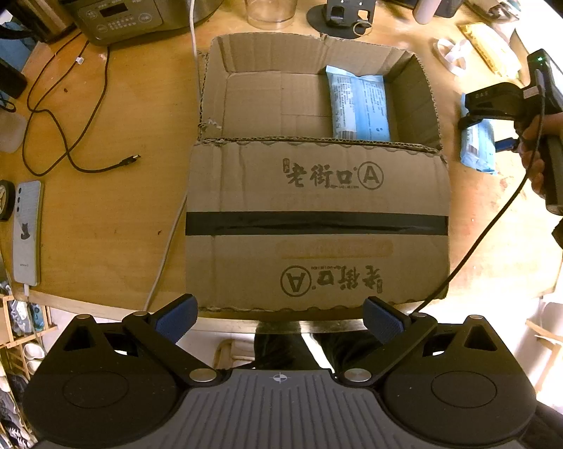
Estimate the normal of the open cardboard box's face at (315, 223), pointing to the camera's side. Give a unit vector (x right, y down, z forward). [0.05, -0.08, -1.00]
